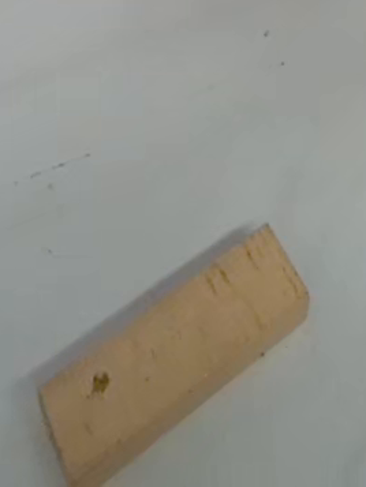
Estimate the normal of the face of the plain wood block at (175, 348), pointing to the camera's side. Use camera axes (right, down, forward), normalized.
(-0.01, -0.44, -0.90)
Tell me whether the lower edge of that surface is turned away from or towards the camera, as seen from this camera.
towards
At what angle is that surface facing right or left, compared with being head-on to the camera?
1° left
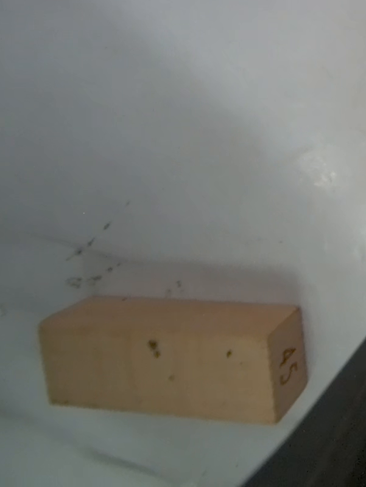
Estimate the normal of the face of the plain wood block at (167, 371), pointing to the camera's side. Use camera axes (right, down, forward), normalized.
(-0.69, 0.34, -0.64)
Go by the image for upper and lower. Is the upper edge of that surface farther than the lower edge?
no
